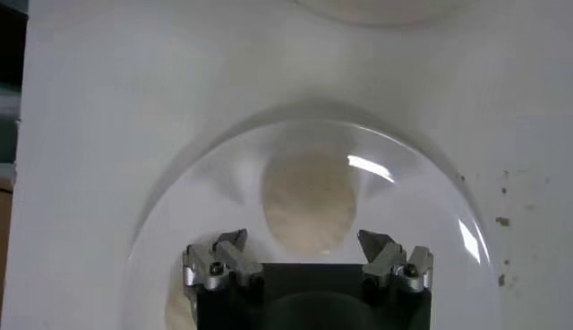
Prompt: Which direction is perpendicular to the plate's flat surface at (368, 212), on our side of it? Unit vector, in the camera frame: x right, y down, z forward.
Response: x=0.03, y=0.02, z=-1.00

